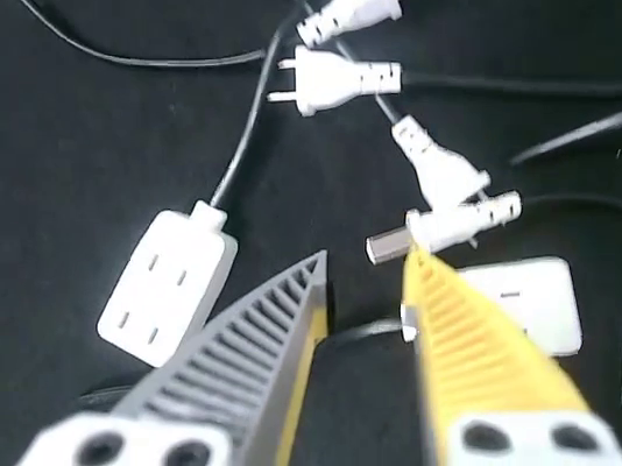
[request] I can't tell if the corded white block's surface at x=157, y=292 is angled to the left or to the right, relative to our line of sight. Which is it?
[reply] left
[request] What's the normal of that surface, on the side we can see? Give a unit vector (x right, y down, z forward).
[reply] (-0.20, 0.00, -0.98)
